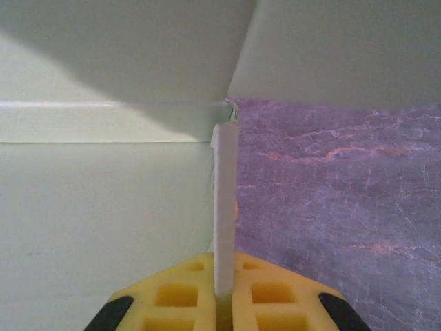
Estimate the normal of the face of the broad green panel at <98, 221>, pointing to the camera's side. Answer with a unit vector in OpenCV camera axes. [-0.02, -0.15, -0.99]
